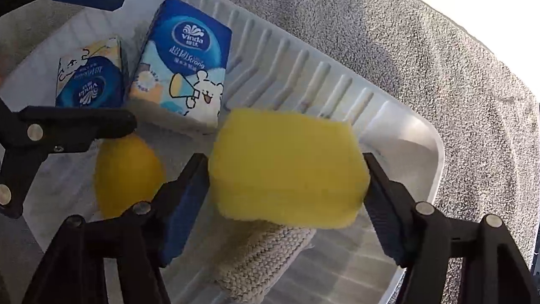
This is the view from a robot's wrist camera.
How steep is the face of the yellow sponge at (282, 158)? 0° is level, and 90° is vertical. 29 degrees
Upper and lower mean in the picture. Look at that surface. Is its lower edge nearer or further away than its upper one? nearer
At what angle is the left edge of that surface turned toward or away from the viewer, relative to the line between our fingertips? 1 degree toward
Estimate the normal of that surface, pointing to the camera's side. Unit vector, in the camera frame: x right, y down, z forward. [0.00, -0.75, -0.67]
